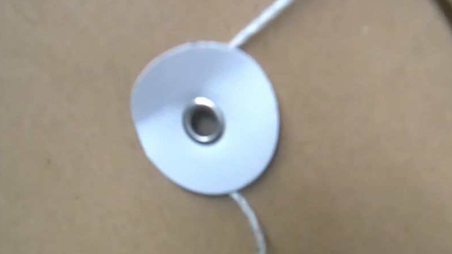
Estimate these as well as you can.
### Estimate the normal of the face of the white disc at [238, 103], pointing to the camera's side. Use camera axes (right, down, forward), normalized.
[-0.26, 0.15, -0.96]

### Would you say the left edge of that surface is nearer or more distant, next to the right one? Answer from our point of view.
more distant

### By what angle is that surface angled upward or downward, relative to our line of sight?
5° down

